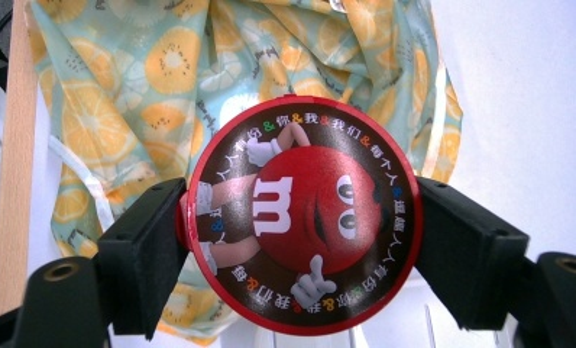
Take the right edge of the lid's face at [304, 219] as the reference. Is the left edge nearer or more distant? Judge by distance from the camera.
nearer

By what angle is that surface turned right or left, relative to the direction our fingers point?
2° right

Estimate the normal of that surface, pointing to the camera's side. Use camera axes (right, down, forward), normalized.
[0.10, -0.05, -0.99]

